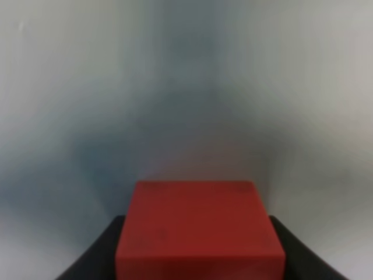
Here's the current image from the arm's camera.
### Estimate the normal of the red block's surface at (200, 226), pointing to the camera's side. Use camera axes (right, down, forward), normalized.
x=0.02, y=-0.89, z=-0.45

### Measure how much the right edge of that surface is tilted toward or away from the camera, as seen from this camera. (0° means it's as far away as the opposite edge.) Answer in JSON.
{"direction": "away", "degrees": 4}

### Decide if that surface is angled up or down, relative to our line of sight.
Up.

